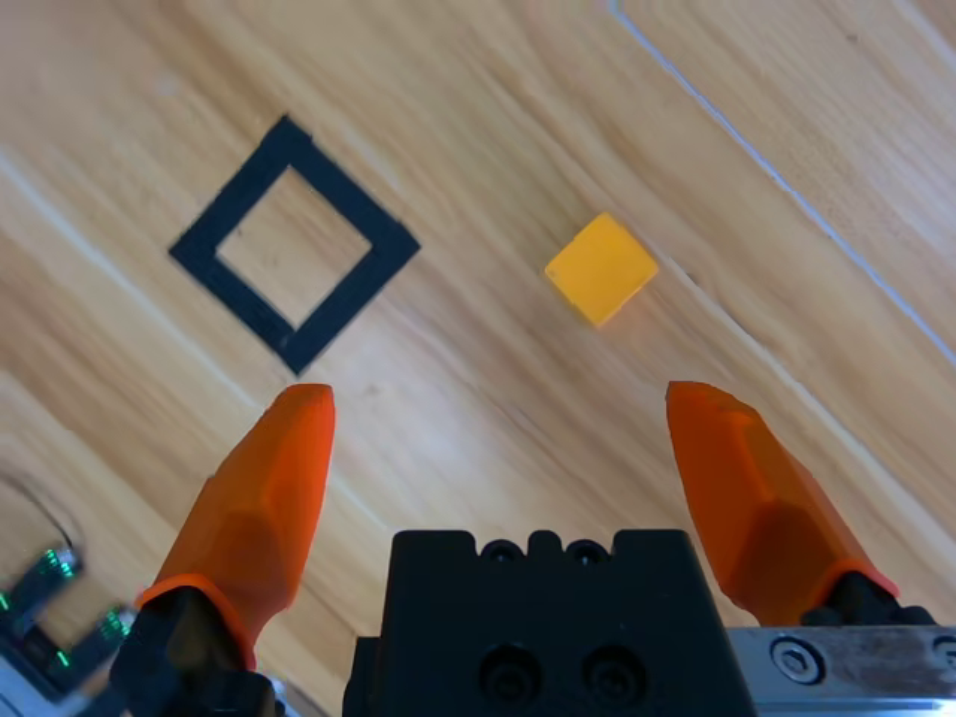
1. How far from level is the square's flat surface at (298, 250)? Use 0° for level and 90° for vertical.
0 degrees
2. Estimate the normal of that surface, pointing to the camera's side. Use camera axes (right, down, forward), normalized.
[-0.06, 0.10, -0.99]
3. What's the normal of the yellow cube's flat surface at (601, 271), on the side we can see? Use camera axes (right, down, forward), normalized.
[-0.07, 0.12, -0.99]
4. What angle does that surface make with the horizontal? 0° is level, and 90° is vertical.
1 degree
